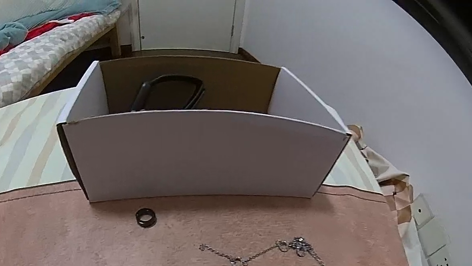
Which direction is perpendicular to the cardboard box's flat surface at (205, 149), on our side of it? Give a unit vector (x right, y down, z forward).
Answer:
[0.23, 0.57, -0.78]
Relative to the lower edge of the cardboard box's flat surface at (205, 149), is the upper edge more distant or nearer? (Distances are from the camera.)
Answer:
nearer
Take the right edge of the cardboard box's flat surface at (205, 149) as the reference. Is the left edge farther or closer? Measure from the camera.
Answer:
closer
